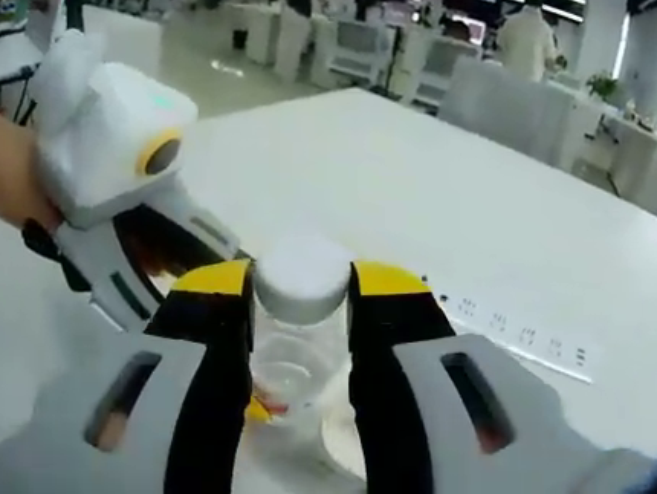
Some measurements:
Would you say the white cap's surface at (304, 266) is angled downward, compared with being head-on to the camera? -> No.
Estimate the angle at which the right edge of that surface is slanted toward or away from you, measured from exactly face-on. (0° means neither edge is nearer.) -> 8 degrees away from me.
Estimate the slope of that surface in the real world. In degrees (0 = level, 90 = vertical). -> 8 degrees.
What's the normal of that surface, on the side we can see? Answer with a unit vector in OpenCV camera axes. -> [0.16, -0.61, -0.77]
